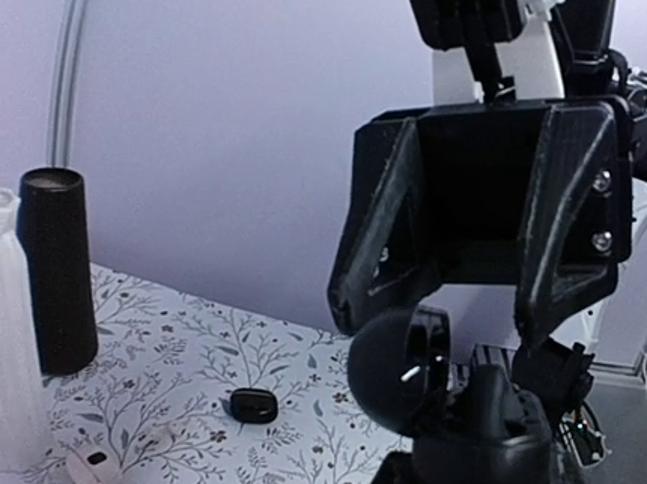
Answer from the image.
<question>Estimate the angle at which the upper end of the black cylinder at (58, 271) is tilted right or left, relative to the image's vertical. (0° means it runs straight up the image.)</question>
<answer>6° left</answer>
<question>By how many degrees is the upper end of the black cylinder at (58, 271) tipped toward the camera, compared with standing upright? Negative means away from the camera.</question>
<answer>-2</answer>
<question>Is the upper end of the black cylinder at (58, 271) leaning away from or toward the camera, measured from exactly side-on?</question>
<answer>Toward</answer>
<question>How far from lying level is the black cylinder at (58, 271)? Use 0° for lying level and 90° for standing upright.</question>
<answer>87°</answer>
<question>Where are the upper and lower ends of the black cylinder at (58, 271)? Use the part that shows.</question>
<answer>(53, 168) and (73, 374)</answer>
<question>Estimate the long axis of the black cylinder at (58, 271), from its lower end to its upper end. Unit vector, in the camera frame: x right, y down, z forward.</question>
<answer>x=0.12, y=-0.93, z=-0.36</answer>
